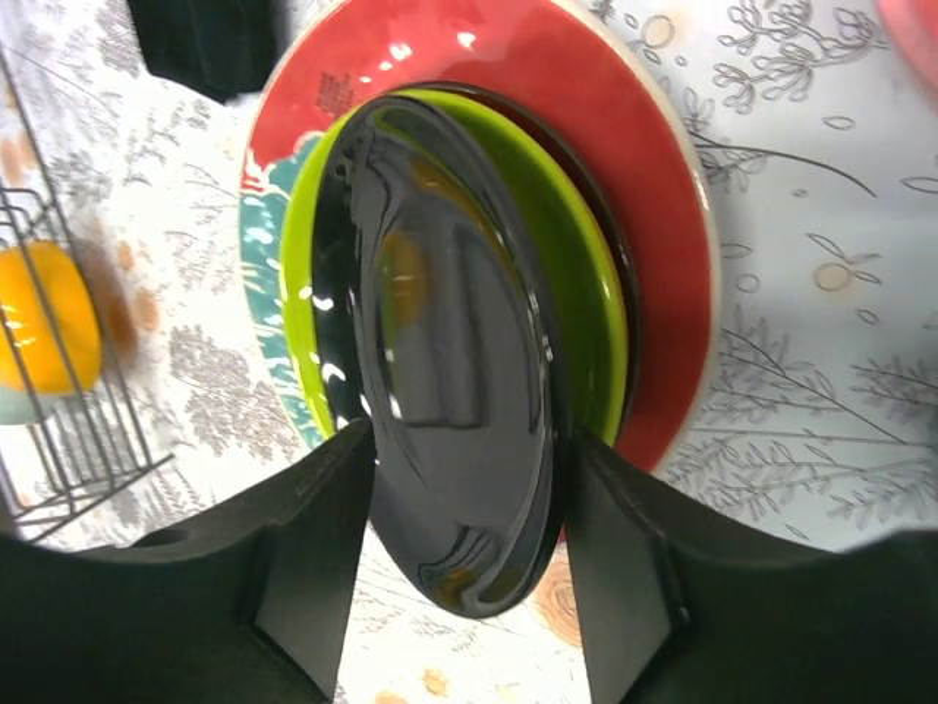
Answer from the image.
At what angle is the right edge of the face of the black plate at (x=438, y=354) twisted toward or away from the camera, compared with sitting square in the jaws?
Toward the camera by 51°.

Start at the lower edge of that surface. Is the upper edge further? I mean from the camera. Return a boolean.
False

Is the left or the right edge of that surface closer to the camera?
The right edge.

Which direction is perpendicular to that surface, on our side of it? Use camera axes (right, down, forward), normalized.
(-0.78, 0.14, -0.61)

